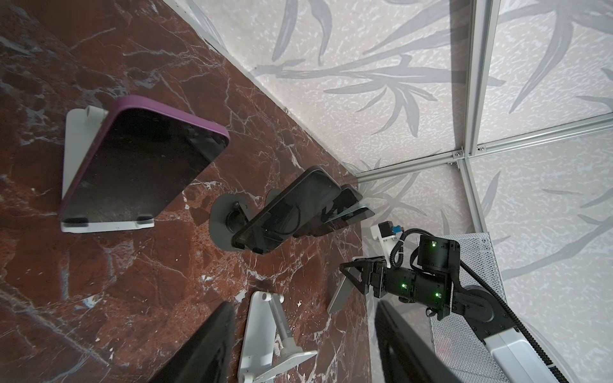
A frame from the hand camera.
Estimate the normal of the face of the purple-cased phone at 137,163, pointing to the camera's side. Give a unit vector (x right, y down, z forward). [0.36, 0.89, -0.30]
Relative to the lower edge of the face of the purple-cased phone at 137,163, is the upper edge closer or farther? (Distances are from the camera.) Closer.
